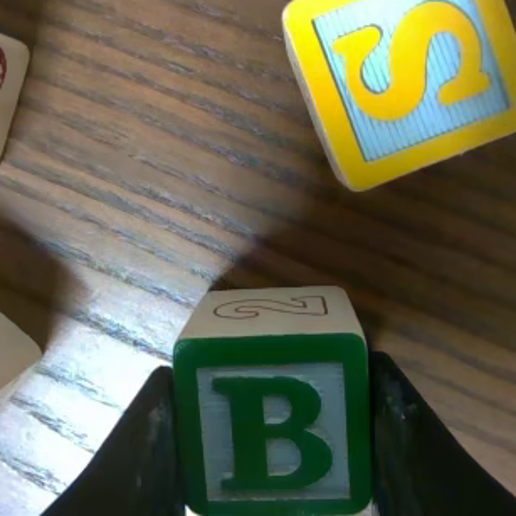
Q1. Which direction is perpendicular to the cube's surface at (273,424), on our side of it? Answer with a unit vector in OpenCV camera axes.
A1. x=-0.05, y=0.15, z=-0.99

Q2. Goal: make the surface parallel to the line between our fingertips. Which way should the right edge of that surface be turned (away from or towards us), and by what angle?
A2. turn it away from us by 3 degrees

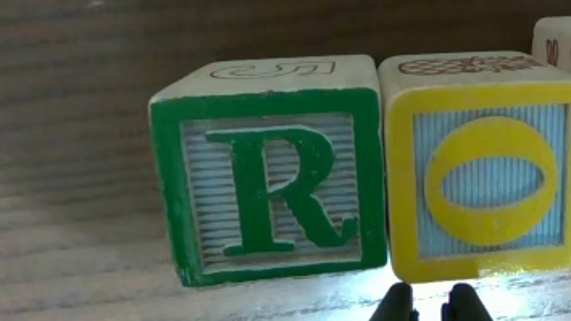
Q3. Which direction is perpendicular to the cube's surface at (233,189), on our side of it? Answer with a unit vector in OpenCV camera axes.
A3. x=-0.11, y=0.33, z=-0.94

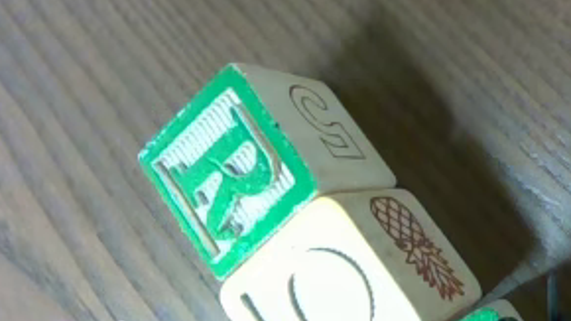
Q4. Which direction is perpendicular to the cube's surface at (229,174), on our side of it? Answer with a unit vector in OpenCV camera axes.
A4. x=-0.58, y=-0.02, z=-0.81

